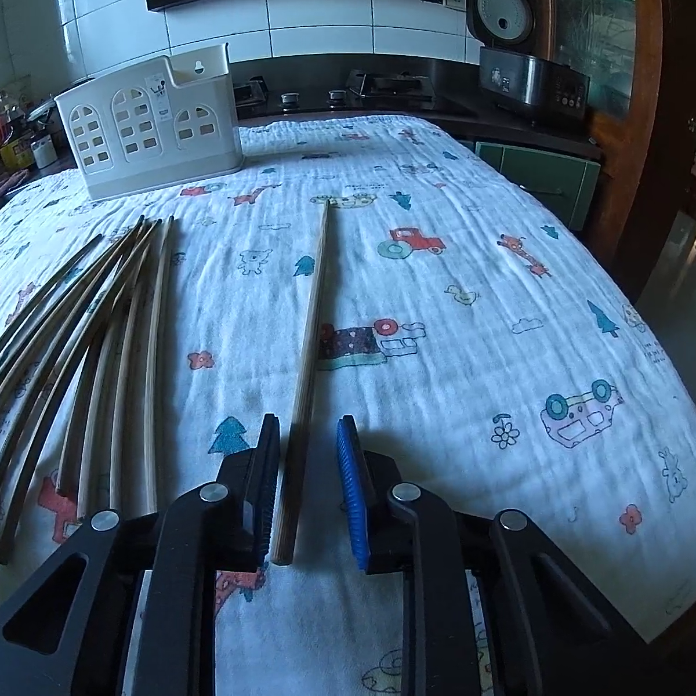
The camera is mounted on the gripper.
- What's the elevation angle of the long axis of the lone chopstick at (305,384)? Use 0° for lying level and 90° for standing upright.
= 0 degrees
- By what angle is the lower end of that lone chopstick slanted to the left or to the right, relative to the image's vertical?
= Left by 7 degrees
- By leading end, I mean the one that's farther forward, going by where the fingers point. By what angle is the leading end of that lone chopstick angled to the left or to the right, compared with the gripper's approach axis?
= Right by 7 degrees
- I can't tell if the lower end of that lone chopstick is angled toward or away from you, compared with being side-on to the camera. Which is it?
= Toward
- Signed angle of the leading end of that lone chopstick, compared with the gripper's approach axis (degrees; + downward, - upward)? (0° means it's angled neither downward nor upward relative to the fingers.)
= -32
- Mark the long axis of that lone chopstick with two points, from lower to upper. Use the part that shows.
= (282,566) and (327,200)
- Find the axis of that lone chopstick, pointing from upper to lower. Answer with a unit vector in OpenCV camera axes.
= (-0.02, 0.75, -0.66)
